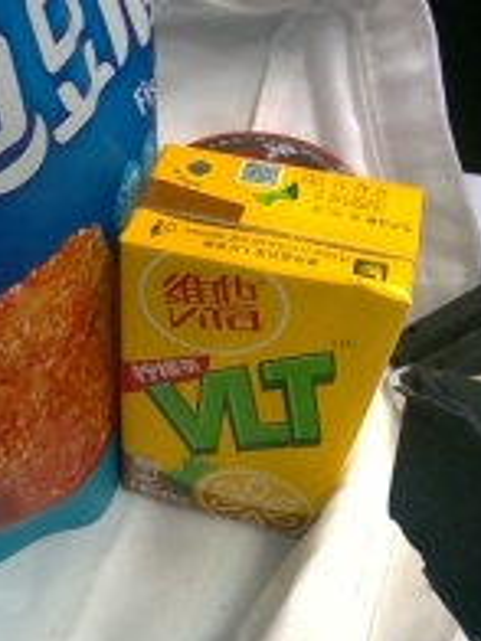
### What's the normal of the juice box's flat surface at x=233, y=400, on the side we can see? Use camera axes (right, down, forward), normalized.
(-0.20, 0.66, -0.73)

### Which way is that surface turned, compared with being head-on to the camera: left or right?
left

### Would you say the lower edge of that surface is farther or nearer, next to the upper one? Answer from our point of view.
farther

